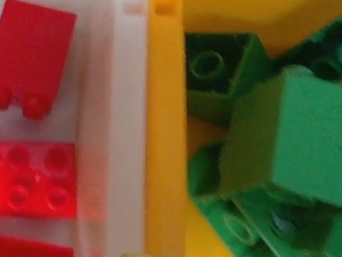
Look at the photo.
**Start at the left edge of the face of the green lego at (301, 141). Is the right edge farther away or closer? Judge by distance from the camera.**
Farther away

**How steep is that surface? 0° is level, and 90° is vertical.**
3°

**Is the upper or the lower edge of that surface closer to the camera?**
The lower edge

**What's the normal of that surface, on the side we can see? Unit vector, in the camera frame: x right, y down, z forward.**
[0.34, -0.24, -0.91]

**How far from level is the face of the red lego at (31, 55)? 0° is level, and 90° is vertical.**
0°

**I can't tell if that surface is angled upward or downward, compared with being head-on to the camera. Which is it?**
Upward

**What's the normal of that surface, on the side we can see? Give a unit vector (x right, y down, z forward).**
[0.30, -0.21, -0.93]

